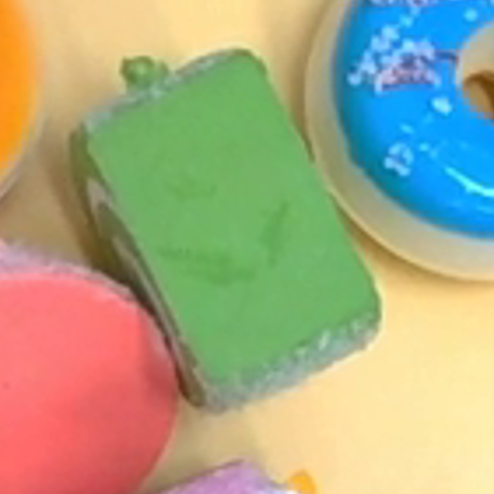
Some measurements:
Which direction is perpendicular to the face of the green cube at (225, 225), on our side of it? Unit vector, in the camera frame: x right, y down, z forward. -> x=0.15, y=-0.24, z=-0.96
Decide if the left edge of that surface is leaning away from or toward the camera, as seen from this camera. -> toward
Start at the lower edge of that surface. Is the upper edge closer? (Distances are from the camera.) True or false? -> false
